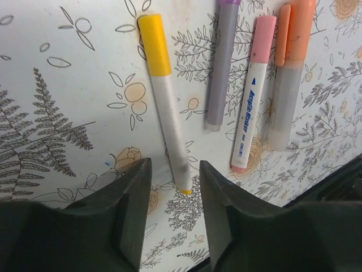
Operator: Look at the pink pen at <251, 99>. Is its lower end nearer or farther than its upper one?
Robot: farther
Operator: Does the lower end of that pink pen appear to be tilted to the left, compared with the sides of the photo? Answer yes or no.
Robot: yes
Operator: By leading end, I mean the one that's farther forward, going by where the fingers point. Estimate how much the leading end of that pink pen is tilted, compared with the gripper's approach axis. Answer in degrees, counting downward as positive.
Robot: -63
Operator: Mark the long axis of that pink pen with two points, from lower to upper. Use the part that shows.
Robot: <237, 172> and <268, 15>
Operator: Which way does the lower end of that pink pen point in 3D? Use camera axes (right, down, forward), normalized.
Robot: (-0.07, 0.92, 0.38)
